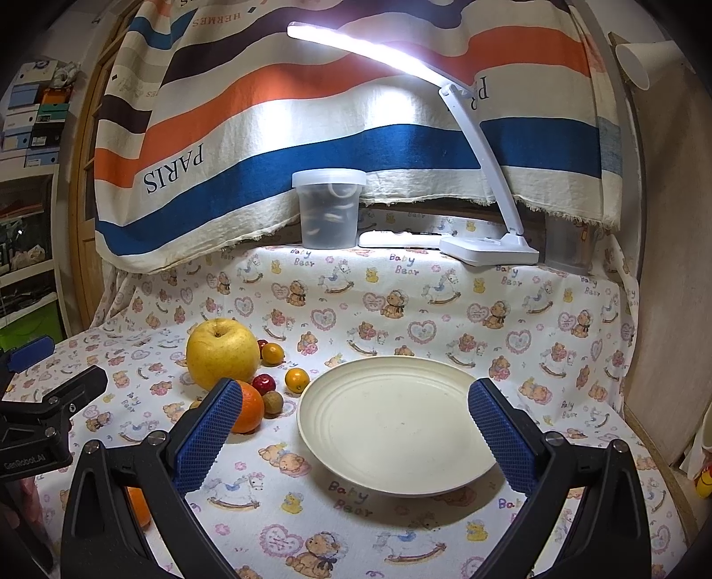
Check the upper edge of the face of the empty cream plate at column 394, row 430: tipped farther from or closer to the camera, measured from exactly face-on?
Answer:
farther
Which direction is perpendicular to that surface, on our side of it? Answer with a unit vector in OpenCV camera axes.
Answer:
[0.03, -0.96, -0.28]
